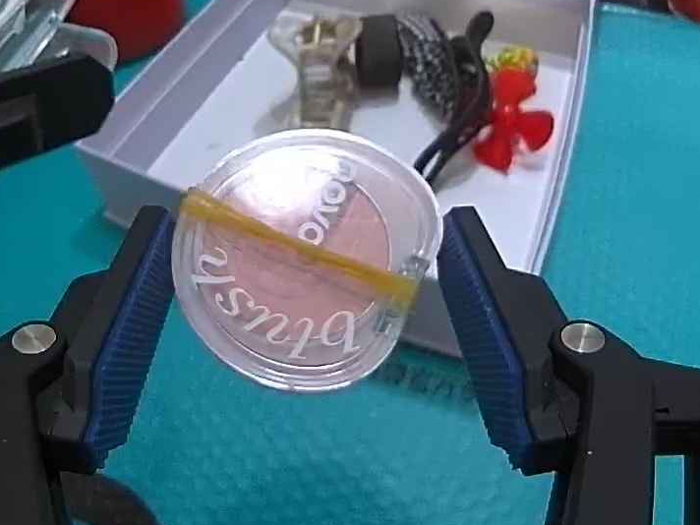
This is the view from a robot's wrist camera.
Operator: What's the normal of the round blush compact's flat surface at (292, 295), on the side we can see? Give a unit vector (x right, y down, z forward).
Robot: [0.09, -0.30, -0.95]
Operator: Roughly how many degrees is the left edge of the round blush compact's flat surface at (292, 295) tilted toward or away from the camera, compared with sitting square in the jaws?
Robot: 1 deg toward the camera
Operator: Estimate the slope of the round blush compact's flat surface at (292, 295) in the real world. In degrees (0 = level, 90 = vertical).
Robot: 16 deg
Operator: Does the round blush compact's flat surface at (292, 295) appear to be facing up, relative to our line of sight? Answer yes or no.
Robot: Yes
